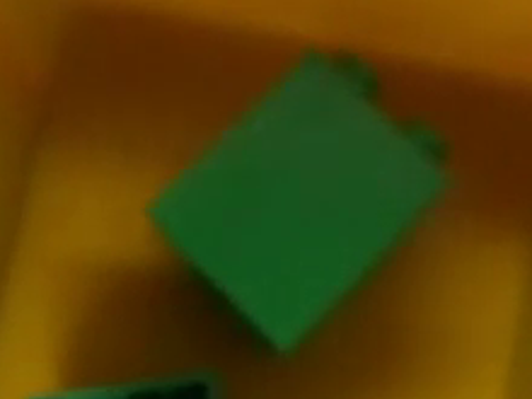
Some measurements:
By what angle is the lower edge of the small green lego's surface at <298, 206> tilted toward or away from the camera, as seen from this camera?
7 deg toward
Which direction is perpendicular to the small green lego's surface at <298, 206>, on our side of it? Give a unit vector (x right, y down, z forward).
(0.04, -0.13, -0.99)
